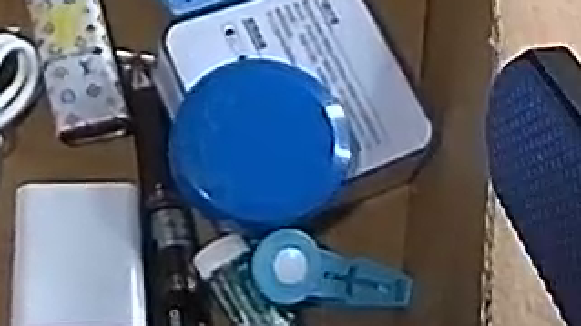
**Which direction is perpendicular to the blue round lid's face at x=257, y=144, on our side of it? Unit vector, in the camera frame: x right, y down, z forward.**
(0.26, -0.37, -0.89)

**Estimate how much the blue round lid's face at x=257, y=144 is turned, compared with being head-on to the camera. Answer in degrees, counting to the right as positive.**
15

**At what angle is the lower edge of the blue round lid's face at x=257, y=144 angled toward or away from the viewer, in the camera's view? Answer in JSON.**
{"direction": "toward", "degrees": 23}

